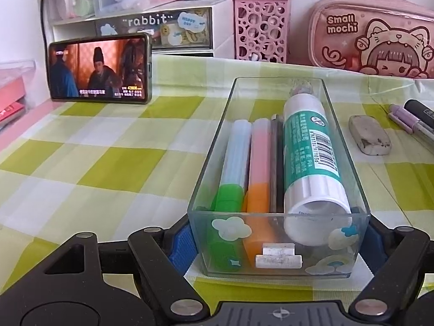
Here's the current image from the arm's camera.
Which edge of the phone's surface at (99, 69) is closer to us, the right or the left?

The right edge

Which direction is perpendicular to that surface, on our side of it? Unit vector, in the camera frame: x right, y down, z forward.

x=-0.30, y=0.34, z=-0.89

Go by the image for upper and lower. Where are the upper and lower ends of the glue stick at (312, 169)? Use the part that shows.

(300, 92) and (322, 245)

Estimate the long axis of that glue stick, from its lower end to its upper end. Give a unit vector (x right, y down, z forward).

x=0.16, y=-0.59, z=0.79

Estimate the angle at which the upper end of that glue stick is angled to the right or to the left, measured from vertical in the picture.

To the left by 8°

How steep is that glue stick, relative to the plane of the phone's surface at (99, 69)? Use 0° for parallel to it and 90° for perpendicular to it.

73°

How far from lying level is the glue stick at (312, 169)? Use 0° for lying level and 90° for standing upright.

2°

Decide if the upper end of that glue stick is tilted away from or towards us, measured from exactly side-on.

Away from us

